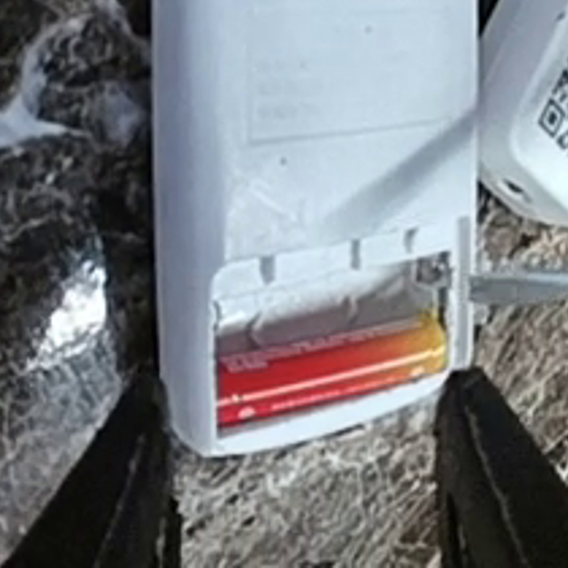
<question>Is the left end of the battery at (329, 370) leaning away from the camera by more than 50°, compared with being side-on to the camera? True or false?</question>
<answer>false</answer>
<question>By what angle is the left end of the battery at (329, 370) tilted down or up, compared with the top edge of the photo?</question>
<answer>13° down</answer>
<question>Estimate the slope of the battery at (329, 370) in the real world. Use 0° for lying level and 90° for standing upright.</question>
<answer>4°</answer>
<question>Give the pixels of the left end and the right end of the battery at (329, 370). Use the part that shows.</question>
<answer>(211, 395) and (447, 339)</answer>
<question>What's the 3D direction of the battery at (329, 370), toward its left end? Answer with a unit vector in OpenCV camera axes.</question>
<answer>x=-0.87, y=0.15, z=-0.48</answer>
